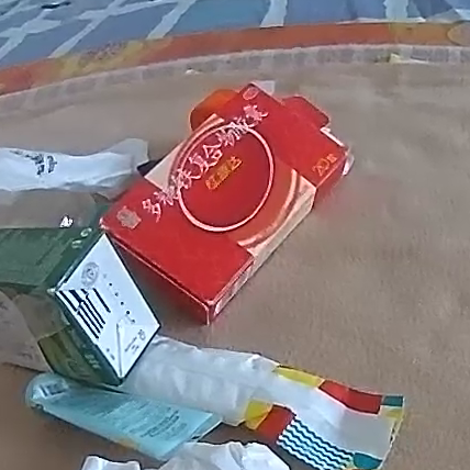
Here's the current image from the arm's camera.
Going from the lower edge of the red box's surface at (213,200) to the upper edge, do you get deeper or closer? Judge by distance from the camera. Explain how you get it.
Normal (right, down, forward): [0.15, -0.50, -0.85]
Result: deeper
